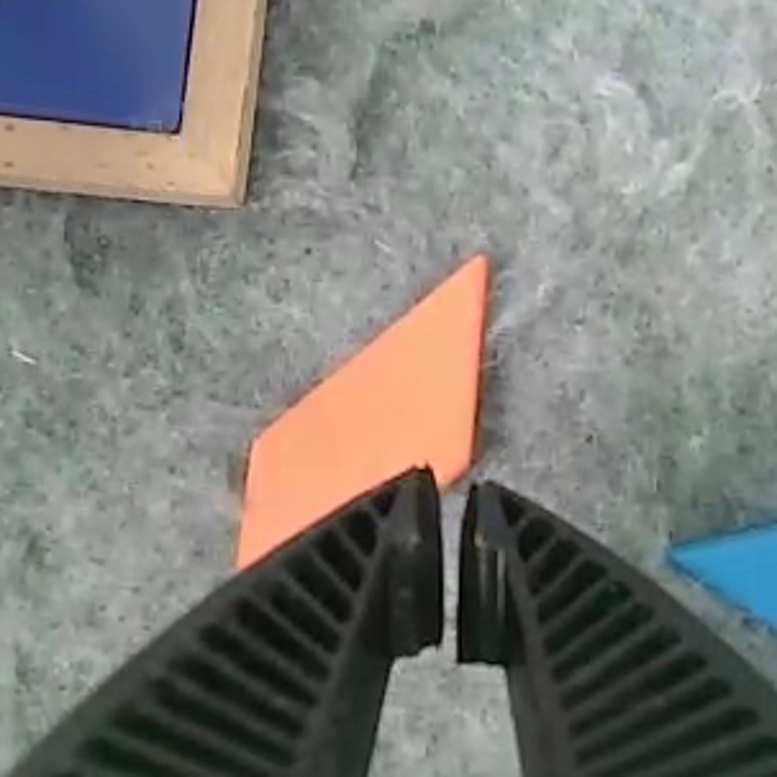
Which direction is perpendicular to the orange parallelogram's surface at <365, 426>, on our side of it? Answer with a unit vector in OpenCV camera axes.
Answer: x=-0.08, y=-0.13, z=-0.99
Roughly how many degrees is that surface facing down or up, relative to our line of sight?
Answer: up by 6°
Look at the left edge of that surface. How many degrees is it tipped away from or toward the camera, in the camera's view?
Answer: away by 6°
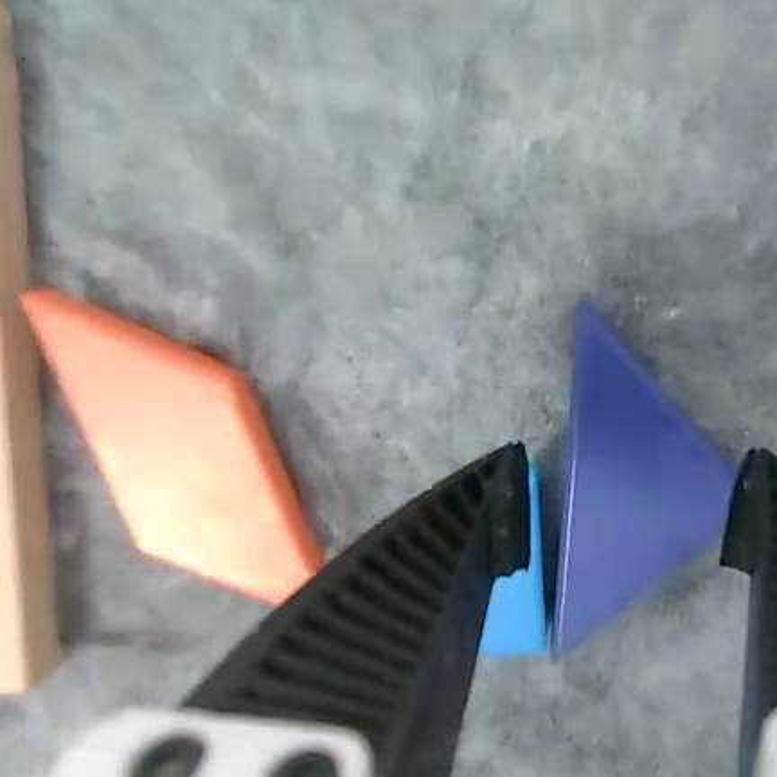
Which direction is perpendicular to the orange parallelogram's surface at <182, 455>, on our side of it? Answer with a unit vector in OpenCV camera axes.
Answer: x=-0.17, y=0.22, z=-0.96
